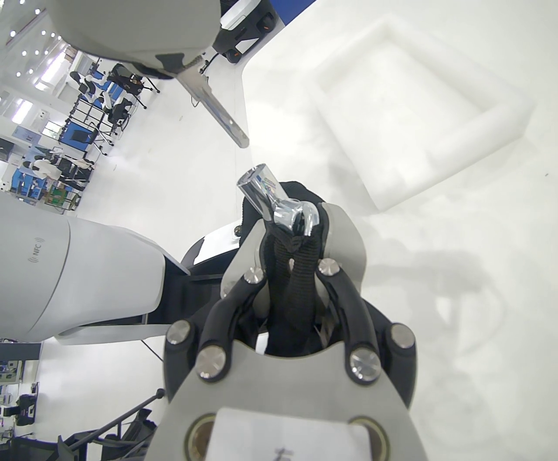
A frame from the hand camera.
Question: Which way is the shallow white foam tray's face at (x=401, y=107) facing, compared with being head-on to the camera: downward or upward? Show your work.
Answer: Normal (right, down, forward): x=-0.54, y=-0.23, z=-0.81
Result: up

